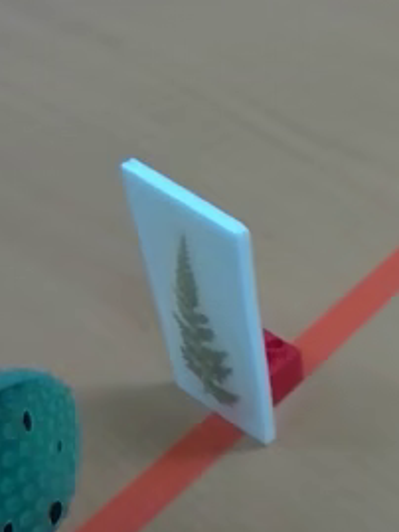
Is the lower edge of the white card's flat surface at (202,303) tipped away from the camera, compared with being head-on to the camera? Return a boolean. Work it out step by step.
Normal (right, down, forward): x=-0.73, y=0.49, z=-0.46
Result: True
